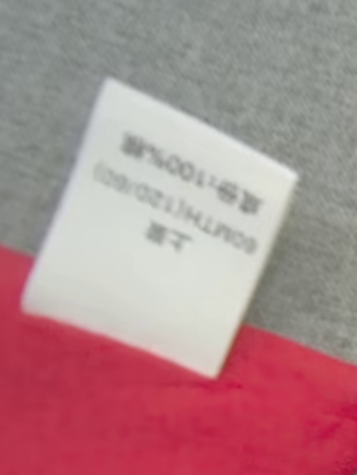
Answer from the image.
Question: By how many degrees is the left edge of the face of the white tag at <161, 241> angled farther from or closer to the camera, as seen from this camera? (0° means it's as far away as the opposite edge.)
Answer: 16 degrees farther from the camera

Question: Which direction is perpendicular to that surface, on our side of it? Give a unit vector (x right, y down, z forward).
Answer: [-0.25, 0.10, -0.96]

